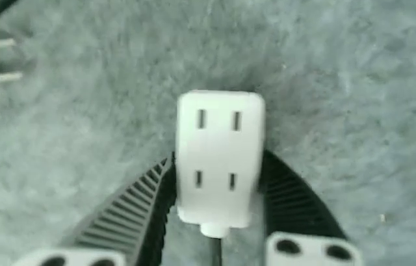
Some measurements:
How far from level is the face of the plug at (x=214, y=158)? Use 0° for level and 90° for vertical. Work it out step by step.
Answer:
Normal (right, down, forward): (-0.09, 0.28, -0.96)
Up: (0.00, 0.23, -0.97)
Result: 6 degrees
